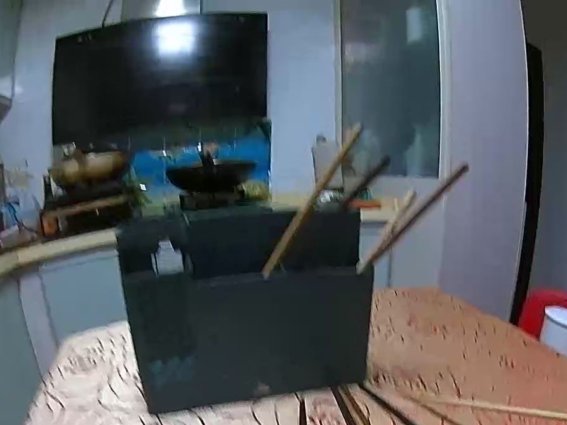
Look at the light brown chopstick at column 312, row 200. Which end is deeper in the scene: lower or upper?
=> Upper.
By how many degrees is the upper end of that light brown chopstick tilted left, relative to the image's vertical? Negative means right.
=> -33
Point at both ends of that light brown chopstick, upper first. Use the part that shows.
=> column 362, row 126 and column 264, row 277
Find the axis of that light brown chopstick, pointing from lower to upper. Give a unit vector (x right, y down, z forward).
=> [0.51, -0.85, 0.14]
